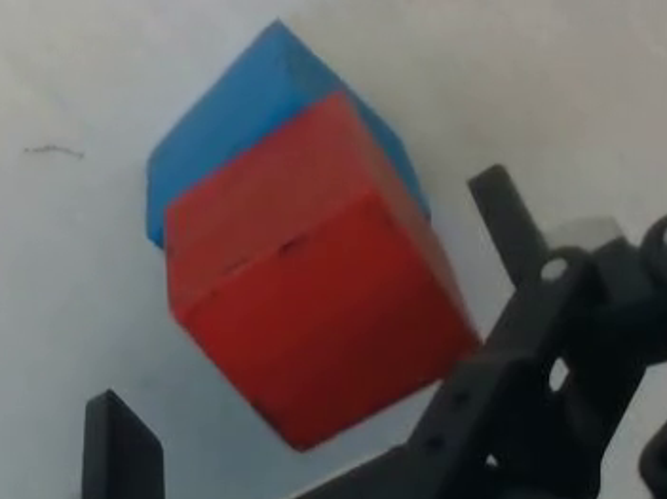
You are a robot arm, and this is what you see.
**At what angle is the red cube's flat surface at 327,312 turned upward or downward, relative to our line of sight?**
downward by 34 degrees

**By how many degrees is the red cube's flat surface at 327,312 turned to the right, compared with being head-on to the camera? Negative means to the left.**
8

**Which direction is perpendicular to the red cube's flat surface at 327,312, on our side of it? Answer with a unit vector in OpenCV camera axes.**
(0.13, 0.51, -0.85)

